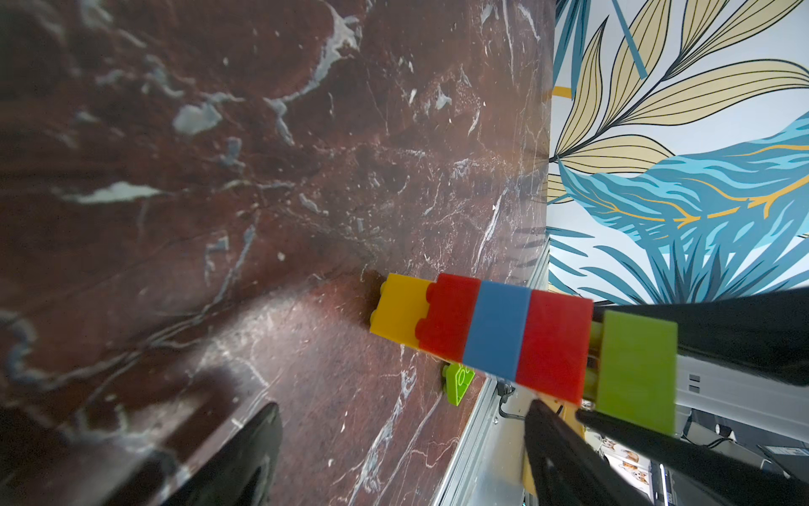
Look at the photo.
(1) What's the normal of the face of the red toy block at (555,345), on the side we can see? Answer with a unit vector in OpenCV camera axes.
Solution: (-0.37, -0.40, -0.84)
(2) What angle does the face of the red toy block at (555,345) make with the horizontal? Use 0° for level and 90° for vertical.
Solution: 83°
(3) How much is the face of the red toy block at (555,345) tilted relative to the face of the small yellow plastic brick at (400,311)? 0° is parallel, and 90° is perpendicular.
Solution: 19°
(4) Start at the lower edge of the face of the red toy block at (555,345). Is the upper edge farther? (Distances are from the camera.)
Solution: yep
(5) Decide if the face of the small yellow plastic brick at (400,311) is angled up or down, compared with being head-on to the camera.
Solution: up
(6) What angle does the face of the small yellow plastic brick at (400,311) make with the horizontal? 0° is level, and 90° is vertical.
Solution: 78°
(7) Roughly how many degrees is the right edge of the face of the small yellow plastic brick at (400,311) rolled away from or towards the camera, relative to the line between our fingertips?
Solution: 41° towards
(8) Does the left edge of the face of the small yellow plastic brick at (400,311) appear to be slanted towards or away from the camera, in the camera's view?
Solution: away
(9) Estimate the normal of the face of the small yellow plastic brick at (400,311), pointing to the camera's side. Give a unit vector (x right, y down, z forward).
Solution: (-0.65, -0.35, -0.67)
